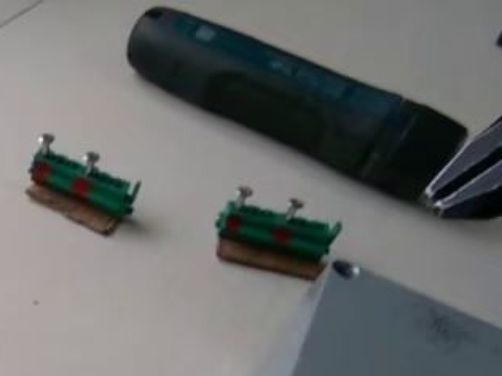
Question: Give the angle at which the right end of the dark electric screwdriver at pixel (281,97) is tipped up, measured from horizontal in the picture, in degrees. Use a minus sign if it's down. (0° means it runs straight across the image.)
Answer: -24

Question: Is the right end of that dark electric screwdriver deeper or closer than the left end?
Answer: Closer.

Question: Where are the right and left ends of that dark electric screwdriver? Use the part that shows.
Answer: (444,169) and (131,31)

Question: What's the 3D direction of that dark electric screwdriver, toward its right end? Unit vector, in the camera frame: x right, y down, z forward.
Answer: x=0.87, y=0.48, z=-0.13

